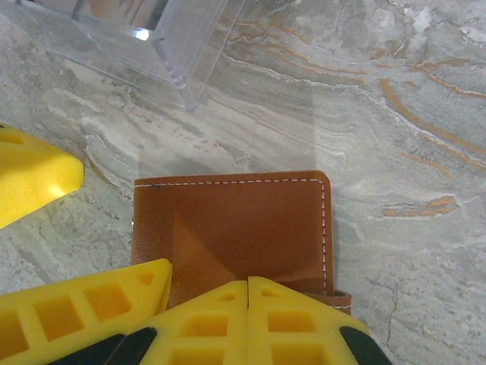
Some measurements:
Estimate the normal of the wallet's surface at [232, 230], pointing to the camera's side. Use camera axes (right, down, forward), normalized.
x=-0.27, y=-0.08, z=-0.96

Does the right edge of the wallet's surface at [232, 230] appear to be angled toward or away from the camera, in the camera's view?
Toward

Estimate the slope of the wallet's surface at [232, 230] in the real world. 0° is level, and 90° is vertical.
2°

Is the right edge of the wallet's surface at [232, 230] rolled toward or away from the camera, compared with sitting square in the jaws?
Toward

